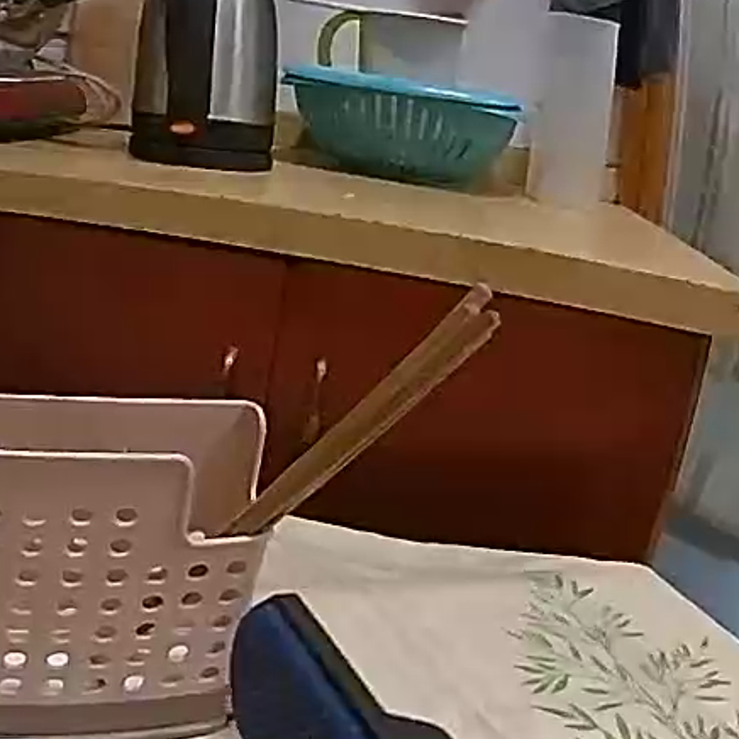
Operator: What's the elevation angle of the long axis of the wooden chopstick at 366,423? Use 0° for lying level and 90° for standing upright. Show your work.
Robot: Ends: right 497,300; left 228,540
Axis, left to right (right, down, forward): (0.70, -0.63, -0.34)
Up: (0.18, -0.95, -0.27)
Result: 54°.
